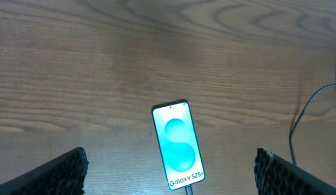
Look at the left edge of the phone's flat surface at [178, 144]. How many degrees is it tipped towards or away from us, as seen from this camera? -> towards by 13°
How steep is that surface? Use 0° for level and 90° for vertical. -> 2°
